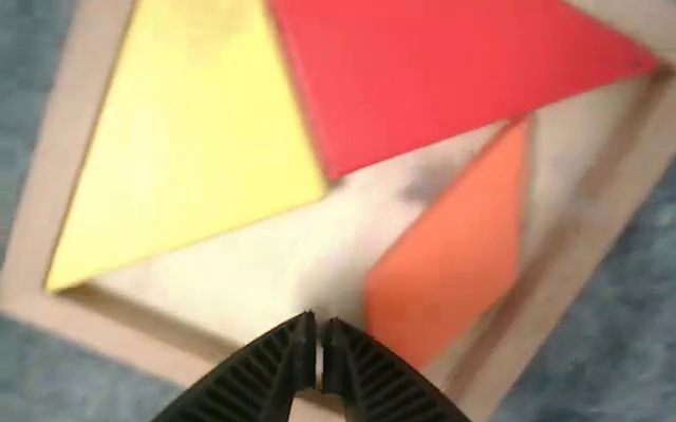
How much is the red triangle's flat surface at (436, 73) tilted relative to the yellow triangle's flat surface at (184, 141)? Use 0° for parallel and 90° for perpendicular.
1°.
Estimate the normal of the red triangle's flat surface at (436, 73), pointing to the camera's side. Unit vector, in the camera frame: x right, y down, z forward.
x=-0.01, y=0.25, z=-0.97
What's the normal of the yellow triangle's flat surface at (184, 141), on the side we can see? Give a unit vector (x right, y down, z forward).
x=-0.02, y=0.24, z=-0.97
